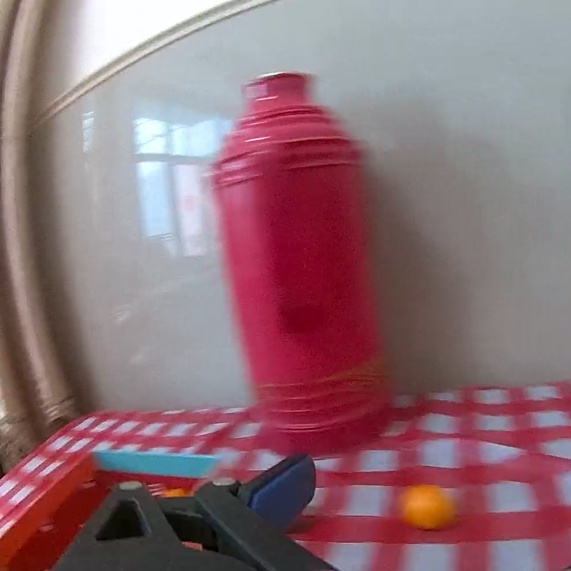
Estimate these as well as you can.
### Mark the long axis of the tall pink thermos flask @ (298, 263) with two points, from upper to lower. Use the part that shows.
(275, 73) and (341, 452)

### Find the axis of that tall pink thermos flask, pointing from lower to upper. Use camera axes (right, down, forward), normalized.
x=-0.20, y=-0.97, z=-0.12

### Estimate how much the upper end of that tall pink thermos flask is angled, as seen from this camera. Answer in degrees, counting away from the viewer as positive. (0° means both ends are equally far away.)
-5

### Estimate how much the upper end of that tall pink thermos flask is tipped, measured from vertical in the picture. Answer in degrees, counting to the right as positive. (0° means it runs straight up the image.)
-10

